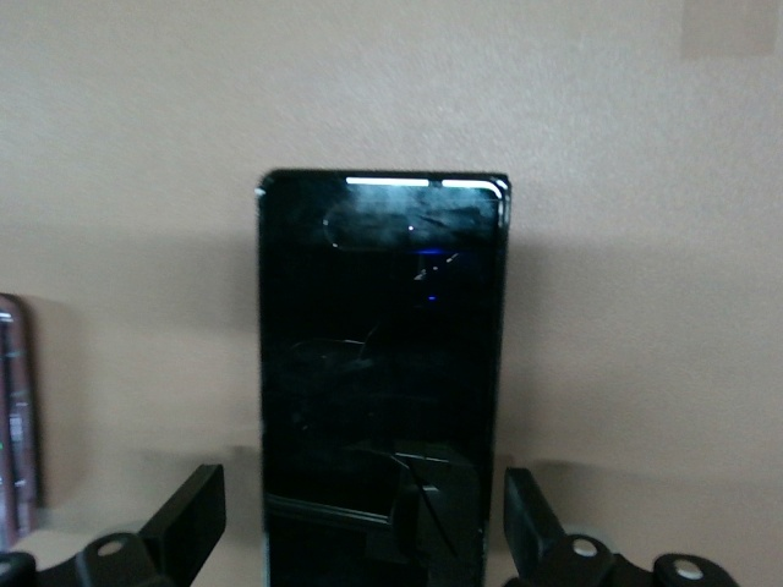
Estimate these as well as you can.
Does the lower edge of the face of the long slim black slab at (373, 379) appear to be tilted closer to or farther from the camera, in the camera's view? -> Farther
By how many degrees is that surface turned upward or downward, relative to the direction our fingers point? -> Down by 6°
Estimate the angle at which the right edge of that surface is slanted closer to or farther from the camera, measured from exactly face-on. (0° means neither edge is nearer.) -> Closer by 9°
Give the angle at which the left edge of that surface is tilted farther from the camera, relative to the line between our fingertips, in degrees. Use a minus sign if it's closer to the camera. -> 6
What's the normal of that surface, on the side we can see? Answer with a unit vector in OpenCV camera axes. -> [-0.11, 0.17, -0.98]
